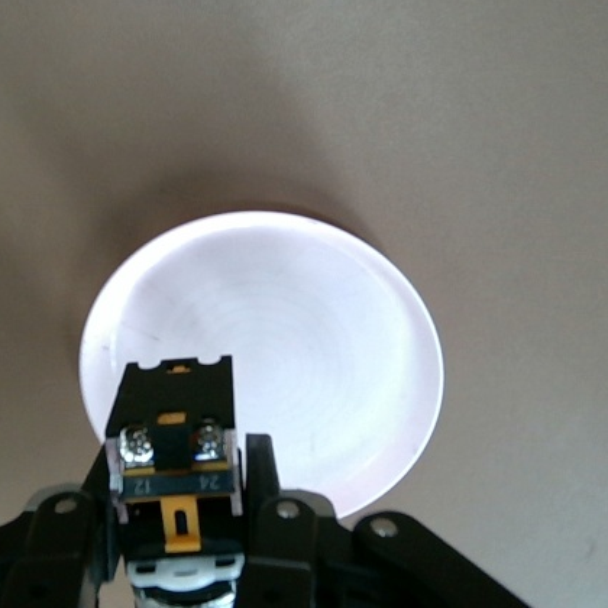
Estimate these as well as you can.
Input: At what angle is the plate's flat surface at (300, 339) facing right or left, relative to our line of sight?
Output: 2° right
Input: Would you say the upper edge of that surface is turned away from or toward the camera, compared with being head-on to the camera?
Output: toward the camera
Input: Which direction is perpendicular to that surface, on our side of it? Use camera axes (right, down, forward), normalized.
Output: x=0.04, y=0.38, z=-0.92
